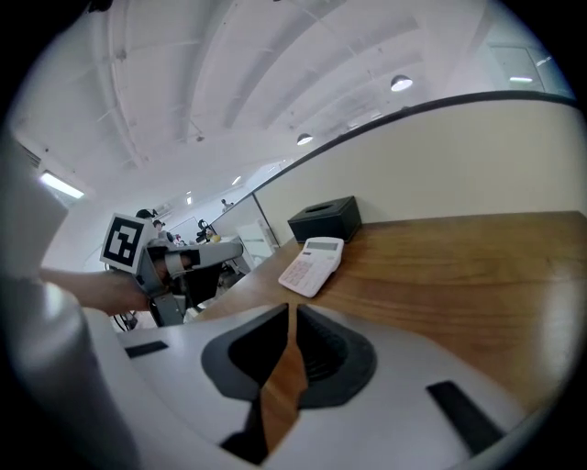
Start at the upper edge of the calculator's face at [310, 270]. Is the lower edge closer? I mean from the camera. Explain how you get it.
Normal (right, down, forward): x=-0.52, y=-0.75, z=-0.42
Result: yes

